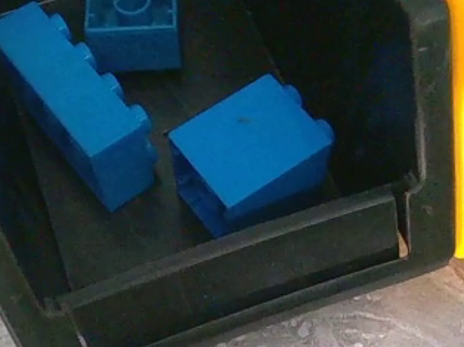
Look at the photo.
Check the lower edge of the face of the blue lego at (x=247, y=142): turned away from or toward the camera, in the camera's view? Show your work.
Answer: Normal (right, down, forward): (-0.01, -0.55, -0.84)
Result: toward the camera
